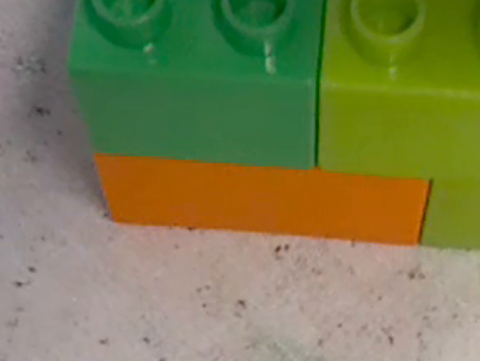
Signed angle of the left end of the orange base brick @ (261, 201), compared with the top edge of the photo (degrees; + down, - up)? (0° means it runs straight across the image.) -5
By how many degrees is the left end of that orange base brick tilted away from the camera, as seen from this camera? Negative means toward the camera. 4
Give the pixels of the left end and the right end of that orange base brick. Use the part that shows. (94, 186) and (426, 216)
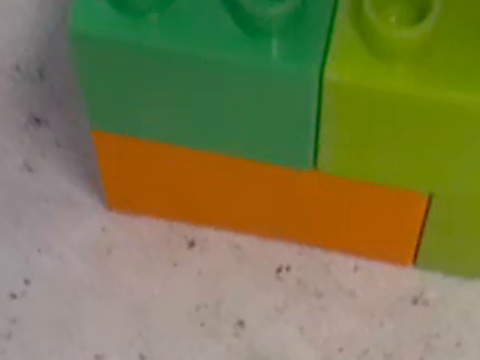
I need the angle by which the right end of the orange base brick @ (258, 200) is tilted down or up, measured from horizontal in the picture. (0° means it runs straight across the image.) 11 degrees down
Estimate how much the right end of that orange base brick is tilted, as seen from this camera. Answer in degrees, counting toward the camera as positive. 6
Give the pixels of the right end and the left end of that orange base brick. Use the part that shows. (422, 233) and (91, 166)
